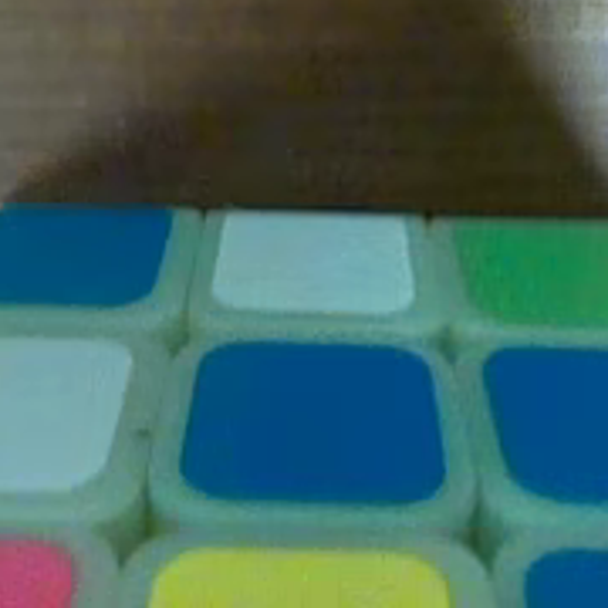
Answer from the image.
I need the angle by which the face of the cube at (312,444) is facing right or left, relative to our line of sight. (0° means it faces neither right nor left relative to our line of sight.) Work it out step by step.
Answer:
Normal (right, down, forward): [0.01, -0.83, -0.56]
Result: 1 degree right.
